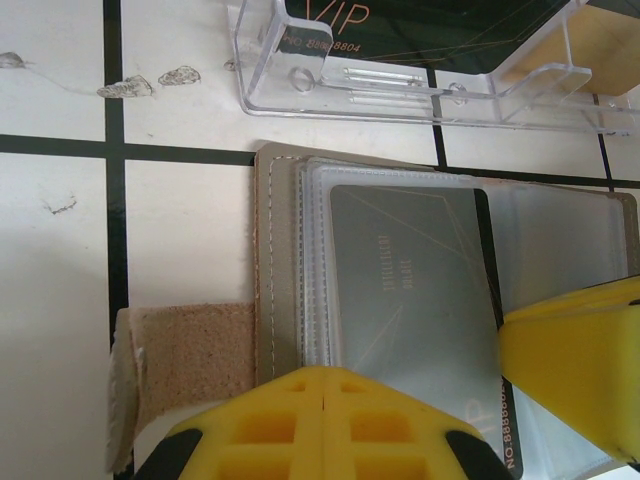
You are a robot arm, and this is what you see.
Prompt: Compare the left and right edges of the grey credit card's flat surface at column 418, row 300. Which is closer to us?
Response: left

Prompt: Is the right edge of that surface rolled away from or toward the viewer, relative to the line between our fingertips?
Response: away

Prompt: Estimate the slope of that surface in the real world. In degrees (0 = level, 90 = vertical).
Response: 3 degrees

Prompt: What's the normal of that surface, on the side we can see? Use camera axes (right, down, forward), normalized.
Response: (0.37, -0.18, -0.91)

